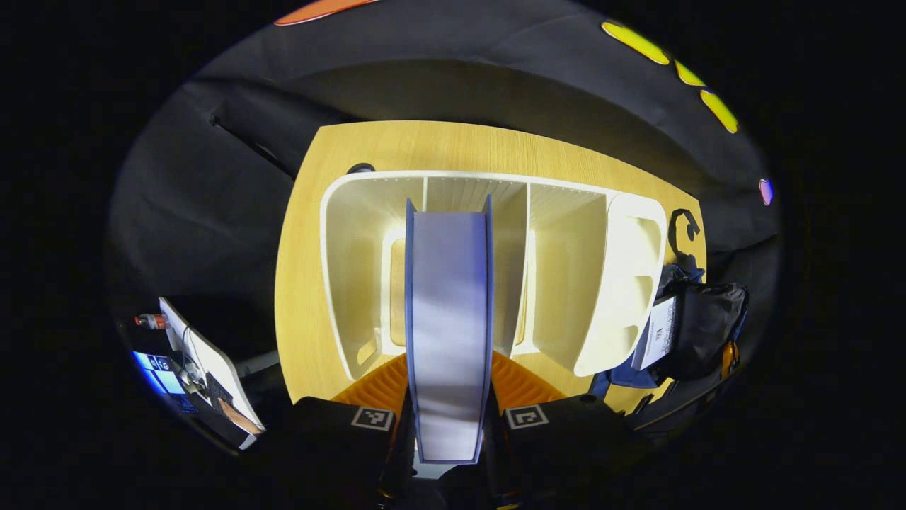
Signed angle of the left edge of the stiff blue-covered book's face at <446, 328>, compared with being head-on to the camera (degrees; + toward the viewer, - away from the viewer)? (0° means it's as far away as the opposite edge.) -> -1
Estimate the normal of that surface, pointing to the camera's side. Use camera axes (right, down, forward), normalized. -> (0.01, -0.18, -0.98)
